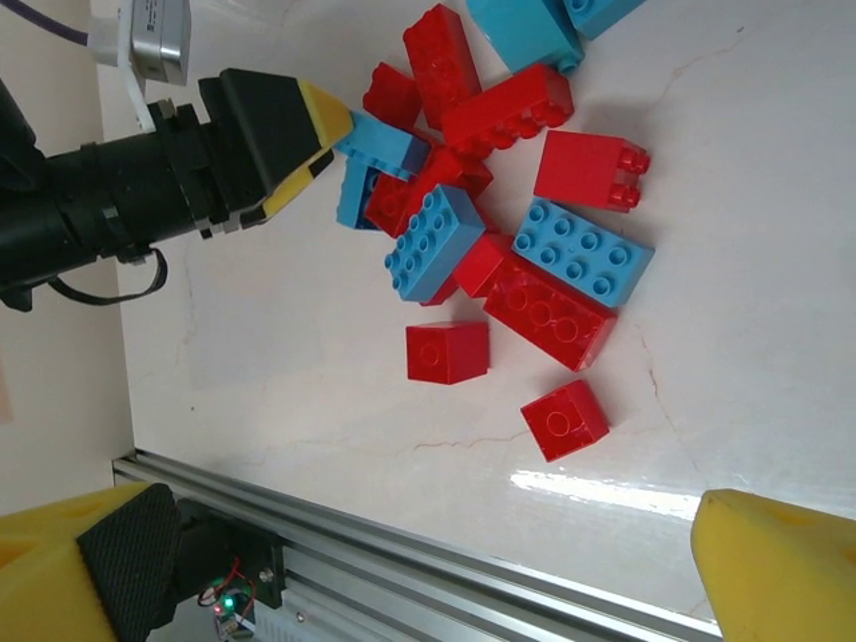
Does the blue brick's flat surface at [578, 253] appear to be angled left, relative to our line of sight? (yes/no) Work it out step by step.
Normal (right, down, forward): (-0.64, 0.08, -0.77)
Result: yes
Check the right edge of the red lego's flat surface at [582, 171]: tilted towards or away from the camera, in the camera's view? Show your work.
Normal (right, down, forward): (-0.63, 0.10, -0.77)
Result: towards
